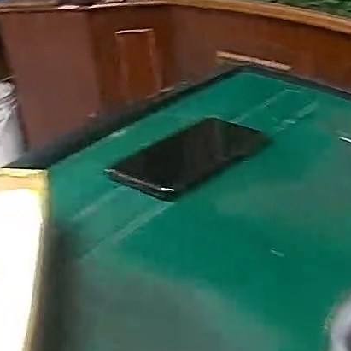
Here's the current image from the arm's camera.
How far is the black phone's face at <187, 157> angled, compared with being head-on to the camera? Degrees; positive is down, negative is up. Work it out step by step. Normal (right, down, forward): x=-0.03, y=-0.88, z=-0.47
Result: -64
